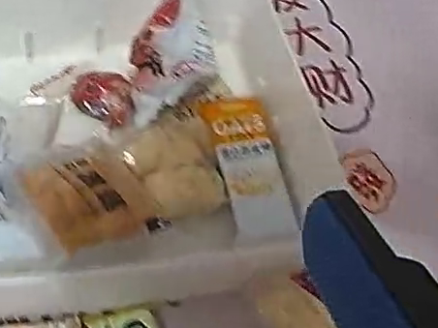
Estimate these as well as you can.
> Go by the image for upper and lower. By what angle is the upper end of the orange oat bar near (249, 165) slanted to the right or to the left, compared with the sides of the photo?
left by 15°
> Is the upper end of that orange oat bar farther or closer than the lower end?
farther
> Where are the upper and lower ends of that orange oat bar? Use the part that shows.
(229, 93) and (267, 237)
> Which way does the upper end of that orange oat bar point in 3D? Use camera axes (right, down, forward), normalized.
[-0.23, -0.90, 0.38]
